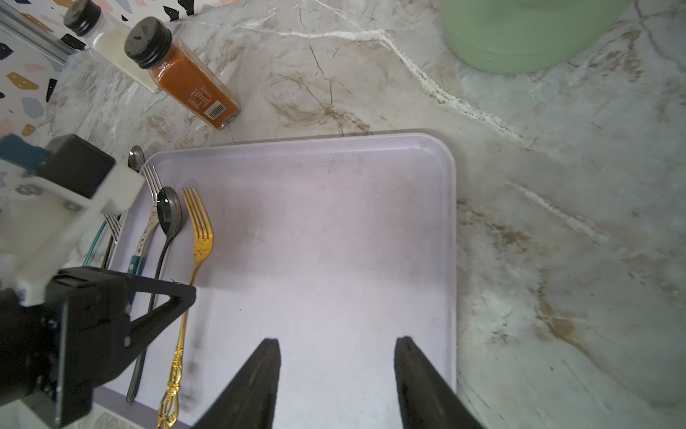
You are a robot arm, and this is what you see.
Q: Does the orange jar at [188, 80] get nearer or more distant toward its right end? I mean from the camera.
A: More distant
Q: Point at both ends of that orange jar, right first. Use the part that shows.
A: [232, 120] and [132, 28]
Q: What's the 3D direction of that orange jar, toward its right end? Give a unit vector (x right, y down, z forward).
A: x=0.33, y=0.31, z=0.89
